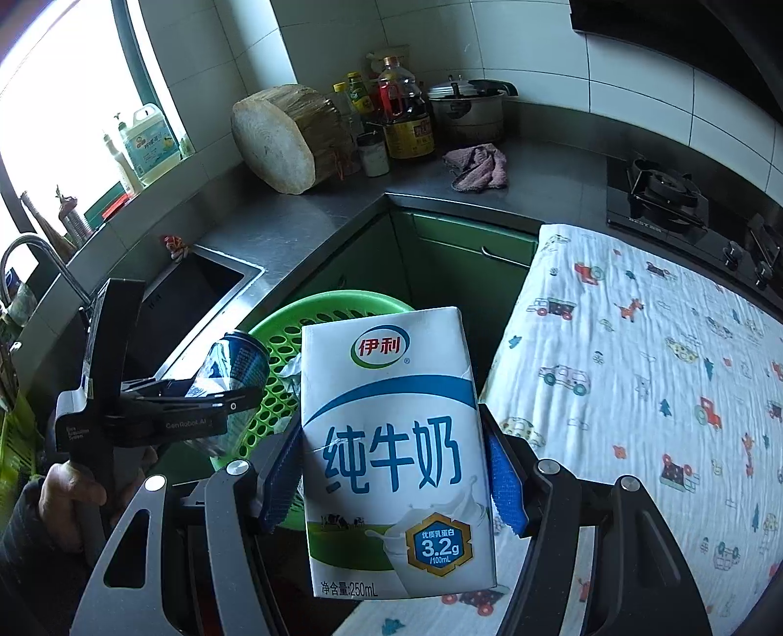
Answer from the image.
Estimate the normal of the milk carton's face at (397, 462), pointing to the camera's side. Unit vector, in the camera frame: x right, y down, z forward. [-0.08, -0.48, -0.87]
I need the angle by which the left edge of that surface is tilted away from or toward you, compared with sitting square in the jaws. Away from me by 5°.
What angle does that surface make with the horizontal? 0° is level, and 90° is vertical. 16°.
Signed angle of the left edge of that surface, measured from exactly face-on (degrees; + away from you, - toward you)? 4
